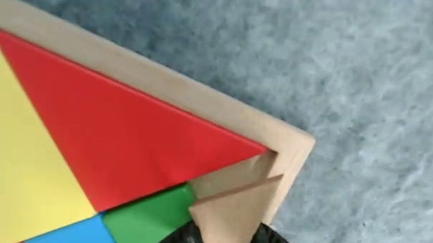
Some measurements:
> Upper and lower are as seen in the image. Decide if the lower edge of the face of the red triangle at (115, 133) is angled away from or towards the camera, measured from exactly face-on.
Away.
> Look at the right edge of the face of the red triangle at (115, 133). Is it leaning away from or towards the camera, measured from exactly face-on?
Towards.
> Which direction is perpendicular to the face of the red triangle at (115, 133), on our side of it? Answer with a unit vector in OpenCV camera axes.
x=-0.08, y=0.19, z=-0.98
